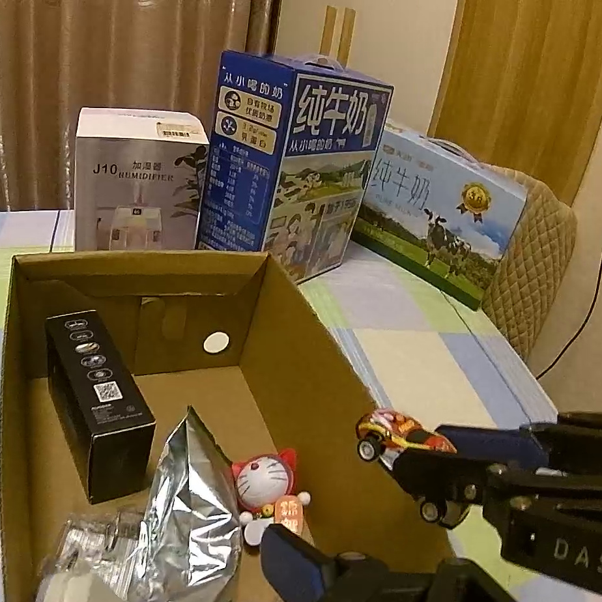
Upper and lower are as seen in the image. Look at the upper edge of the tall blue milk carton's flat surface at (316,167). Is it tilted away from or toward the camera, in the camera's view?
toward
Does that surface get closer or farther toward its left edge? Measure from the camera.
closer
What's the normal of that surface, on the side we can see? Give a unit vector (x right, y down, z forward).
x=0.77, y=0.51, z=-0.40
